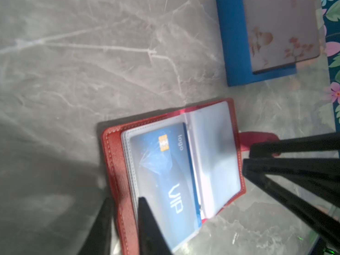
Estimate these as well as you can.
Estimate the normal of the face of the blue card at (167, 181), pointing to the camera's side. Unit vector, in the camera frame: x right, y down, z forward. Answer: [0.69, 0.01, -0.72]
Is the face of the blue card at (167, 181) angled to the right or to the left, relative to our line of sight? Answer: right
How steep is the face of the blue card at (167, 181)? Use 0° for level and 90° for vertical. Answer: 1°
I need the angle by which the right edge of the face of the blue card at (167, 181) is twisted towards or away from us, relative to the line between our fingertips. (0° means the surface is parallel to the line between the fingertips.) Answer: away by 27°
